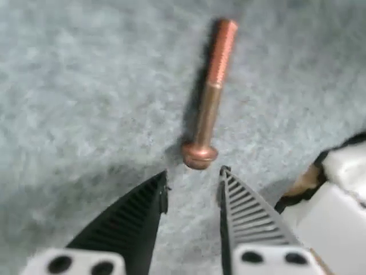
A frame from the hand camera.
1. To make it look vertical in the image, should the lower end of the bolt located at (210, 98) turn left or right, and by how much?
Turn it right by 12°.
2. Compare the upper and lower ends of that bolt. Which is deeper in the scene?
Lower.
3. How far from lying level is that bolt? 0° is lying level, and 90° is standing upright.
6°.
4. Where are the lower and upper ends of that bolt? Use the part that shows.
(196, 169) and (227, 19)
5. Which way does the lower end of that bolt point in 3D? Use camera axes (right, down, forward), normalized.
x=-0.15, y=0.90, z=0.41
